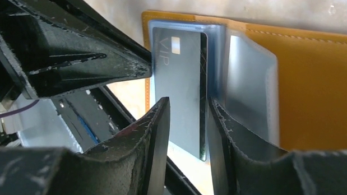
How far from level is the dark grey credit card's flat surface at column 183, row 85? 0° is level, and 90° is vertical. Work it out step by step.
Normal (right, down, forward): (-0.74, 0.30, -0.60)
Up: (-0.74, 0.27, -0.61)
Result: 2 degrees

